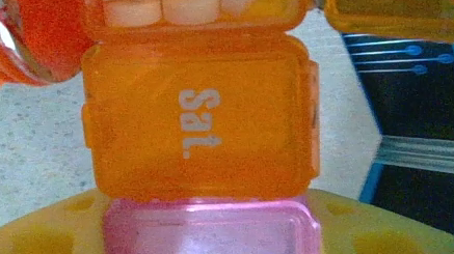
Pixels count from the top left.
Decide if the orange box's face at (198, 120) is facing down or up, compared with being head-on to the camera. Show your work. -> Normal (right, down, forward): [-0.08, 0.31, -0.95]
Result: Down.
